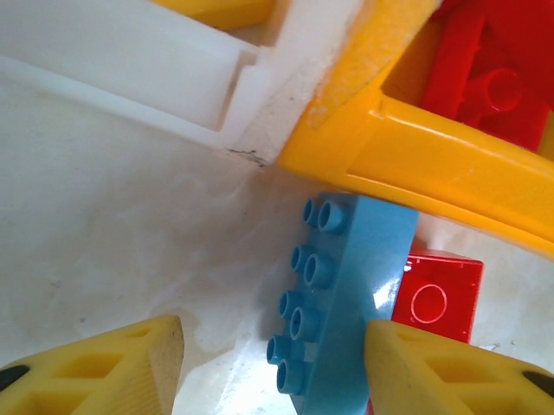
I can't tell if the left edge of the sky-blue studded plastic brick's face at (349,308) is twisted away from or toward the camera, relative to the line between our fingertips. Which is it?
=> Toward
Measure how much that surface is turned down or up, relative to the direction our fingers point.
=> 22° up
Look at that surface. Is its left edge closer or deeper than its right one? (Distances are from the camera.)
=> Closer
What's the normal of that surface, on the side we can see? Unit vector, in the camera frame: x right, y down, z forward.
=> [0.17, 0.06, -0.98]
